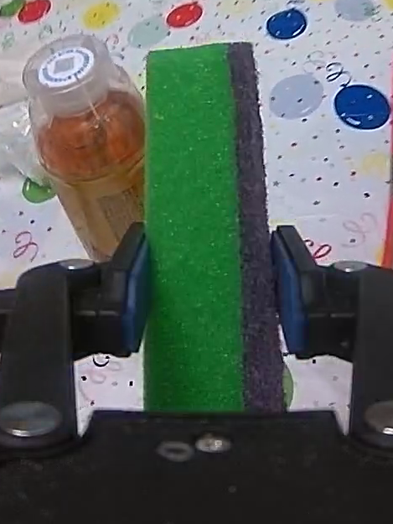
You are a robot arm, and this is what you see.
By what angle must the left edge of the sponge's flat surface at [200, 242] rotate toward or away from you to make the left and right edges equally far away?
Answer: Turn it toward me by 7 degrees
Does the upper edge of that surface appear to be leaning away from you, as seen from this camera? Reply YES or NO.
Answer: YES
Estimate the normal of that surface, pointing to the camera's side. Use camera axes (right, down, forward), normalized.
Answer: [-0.12, -0.30, -0.95]
